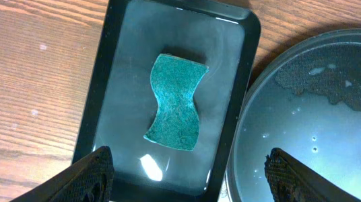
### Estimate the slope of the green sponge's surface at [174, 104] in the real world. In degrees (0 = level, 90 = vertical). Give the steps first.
Normal (right, down, forward): [-0.01, 0.09, -1.00]
Up: [-0.01, 0.11, -0.99]
Result: 1 degree.

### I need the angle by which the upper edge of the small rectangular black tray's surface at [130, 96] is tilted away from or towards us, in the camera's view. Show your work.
Normal (right, down, forward): [0.00, 0.12, -0.99]
Result: 6 degrees towards us.

